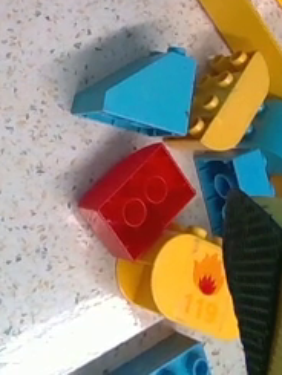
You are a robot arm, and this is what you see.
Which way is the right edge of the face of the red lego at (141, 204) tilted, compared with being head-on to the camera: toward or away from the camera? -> away
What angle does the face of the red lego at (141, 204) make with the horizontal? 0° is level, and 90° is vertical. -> 4 deg
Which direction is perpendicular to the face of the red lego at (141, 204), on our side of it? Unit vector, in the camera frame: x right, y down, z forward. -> (0.50, 0.01, -0.86)
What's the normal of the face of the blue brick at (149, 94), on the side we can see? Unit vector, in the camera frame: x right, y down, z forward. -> (0.55, 0.05, -0.84)
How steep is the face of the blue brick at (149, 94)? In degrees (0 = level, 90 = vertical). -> 0 deg
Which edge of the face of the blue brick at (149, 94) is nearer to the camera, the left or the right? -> left
